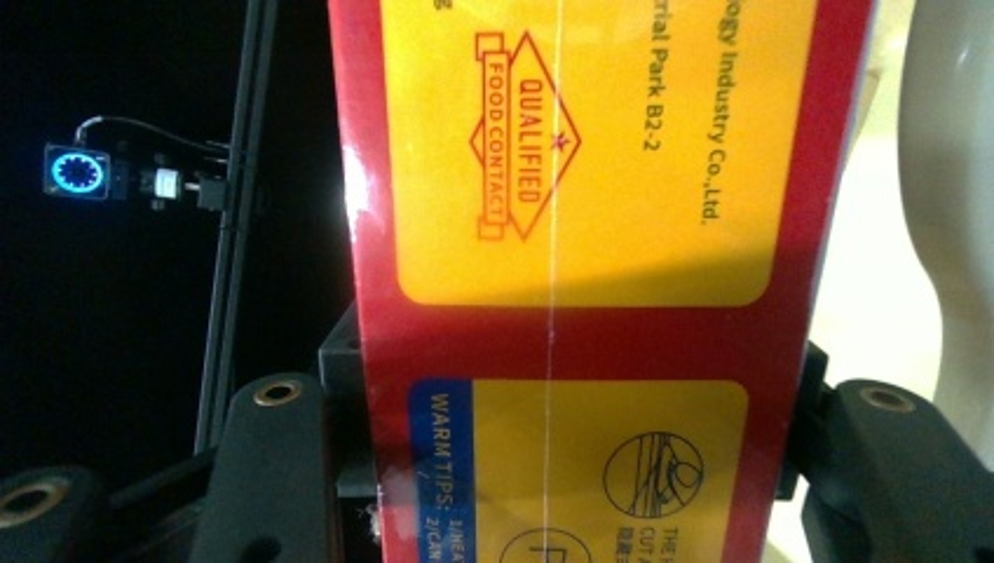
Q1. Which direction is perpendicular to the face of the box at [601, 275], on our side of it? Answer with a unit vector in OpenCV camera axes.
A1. (-0.04, 0.33, -0.94)

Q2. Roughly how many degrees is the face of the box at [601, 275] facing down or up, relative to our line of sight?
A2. down by 19°

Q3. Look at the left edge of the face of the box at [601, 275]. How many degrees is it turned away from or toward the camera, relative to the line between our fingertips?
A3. away from the camera by 3°

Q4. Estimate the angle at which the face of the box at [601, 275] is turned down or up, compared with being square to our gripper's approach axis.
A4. down by 1°

